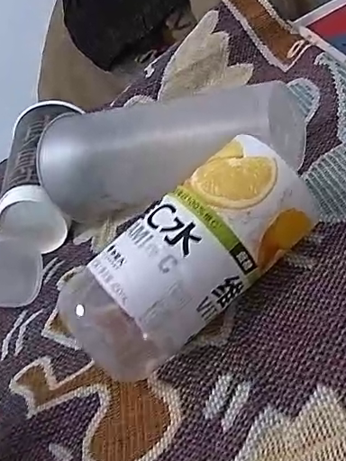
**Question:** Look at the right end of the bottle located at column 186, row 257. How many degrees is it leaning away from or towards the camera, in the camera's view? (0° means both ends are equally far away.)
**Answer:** 4 deg away

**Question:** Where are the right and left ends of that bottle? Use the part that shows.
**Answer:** column 285, row 160 and column 86, row 352

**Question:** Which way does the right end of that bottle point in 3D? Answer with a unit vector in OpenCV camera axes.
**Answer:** [0.72, -0.69, 0.08]

